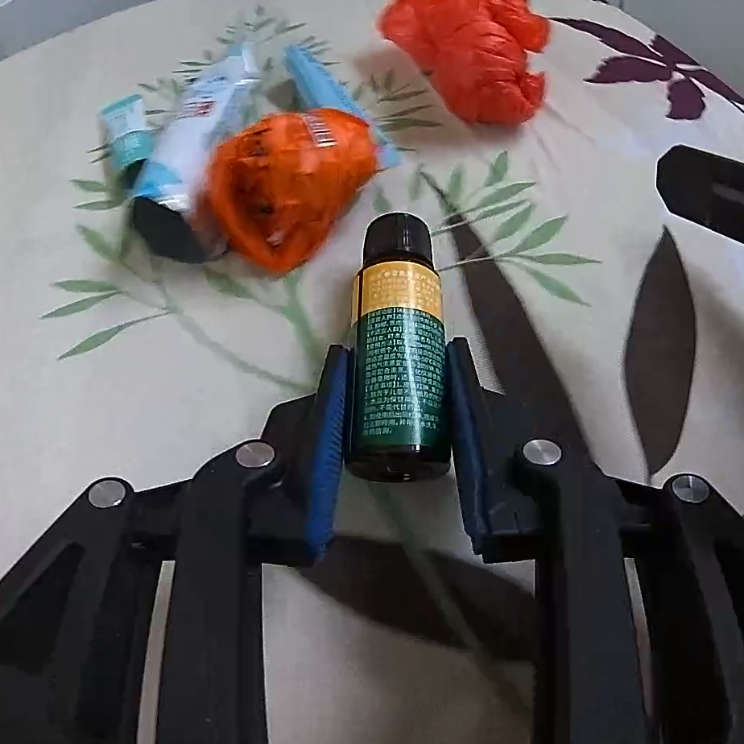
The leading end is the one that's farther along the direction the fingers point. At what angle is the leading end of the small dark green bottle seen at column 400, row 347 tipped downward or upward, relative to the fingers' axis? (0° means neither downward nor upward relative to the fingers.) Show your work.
Ends: upper column 401, row 212; lower column 398, row 481
Axis, lower to upper (right, down, forward): x=0.04, y=-0.89, z=0.45
Fingers: x=0.04, y=-0.51, z=0.86
Result: 32° upward

